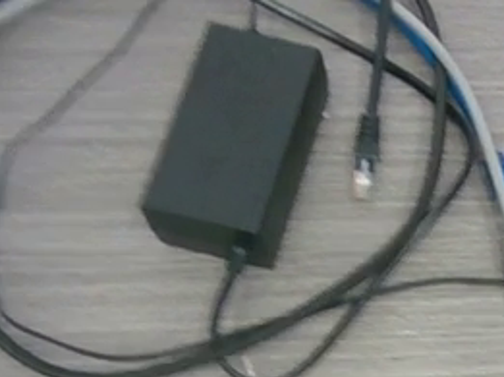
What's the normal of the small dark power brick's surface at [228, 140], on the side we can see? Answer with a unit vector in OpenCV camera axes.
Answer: (-0.19, -0.53, -0.83)
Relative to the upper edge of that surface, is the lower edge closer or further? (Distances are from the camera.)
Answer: closer
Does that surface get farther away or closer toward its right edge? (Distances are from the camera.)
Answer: closer
